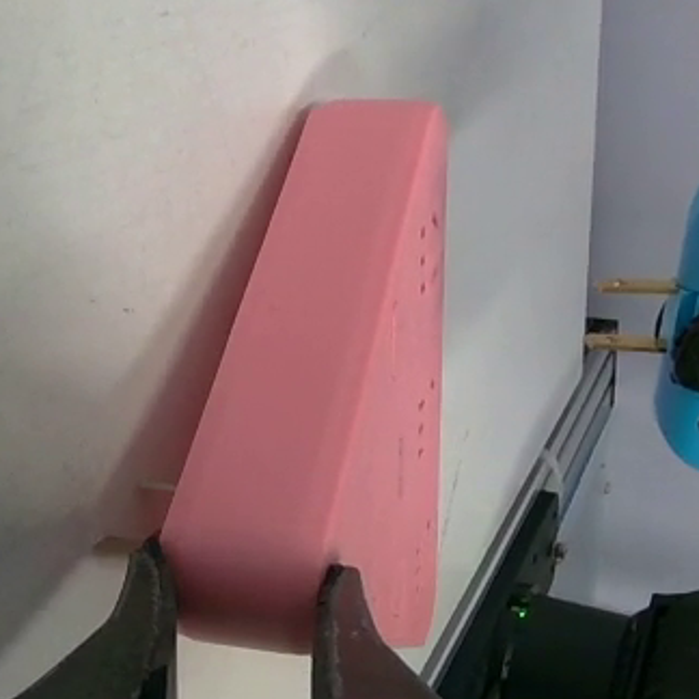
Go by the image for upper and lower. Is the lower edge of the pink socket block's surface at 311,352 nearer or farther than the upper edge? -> Nearer
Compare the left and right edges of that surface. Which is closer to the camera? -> Right
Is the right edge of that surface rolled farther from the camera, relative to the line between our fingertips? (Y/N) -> N
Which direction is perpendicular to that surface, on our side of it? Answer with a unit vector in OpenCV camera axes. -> (-0.12, -0.62, -0.78)
